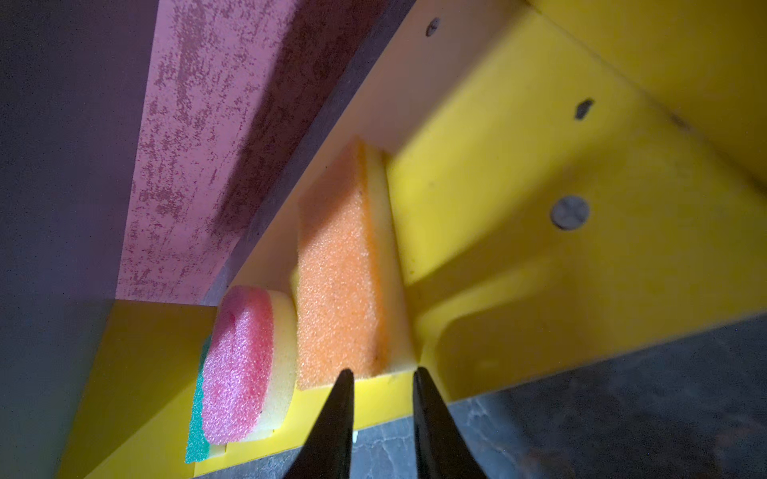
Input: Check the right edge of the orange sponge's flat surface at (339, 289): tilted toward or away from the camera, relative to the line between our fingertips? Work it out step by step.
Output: Normal (right, down, forward): (-0.72, -0.21, -0.66)
Line between the fingertips: (1.00, 0.00, 0.03)
Result: Toward the camera.
